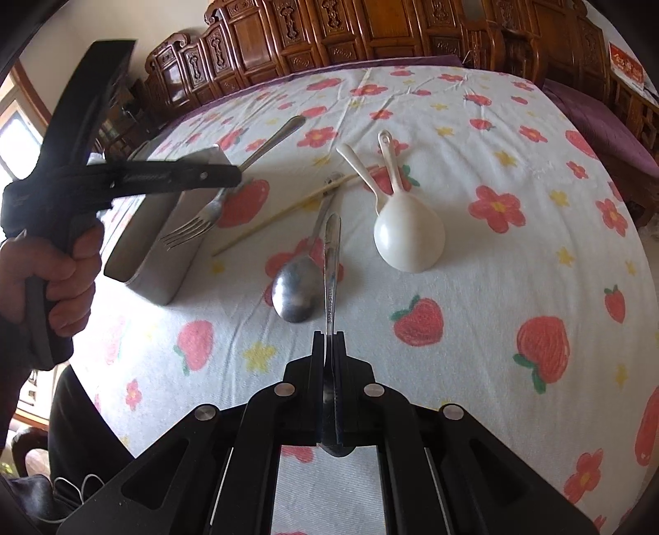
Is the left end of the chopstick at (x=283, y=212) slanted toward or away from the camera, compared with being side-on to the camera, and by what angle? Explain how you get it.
Ends: left (x=211, y=256); right (x=357, y=173)
Axis, right to left (right, down, forward): [-0.88, 0.48, 0.03]
Result: 5° away from the camera
